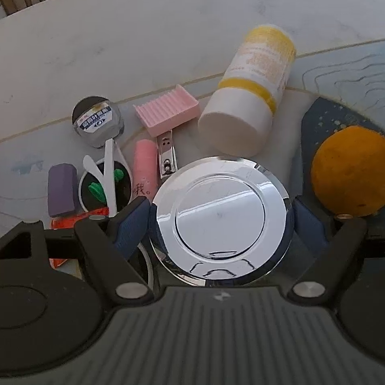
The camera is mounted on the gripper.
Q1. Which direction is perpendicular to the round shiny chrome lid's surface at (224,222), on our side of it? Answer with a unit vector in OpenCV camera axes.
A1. [-0.17, -0.44, -0.88]

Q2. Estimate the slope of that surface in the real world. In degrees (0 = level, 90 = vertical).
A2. 2 deg.

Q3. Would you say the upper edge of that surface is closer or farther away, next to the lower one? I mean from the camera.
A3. Farther away.

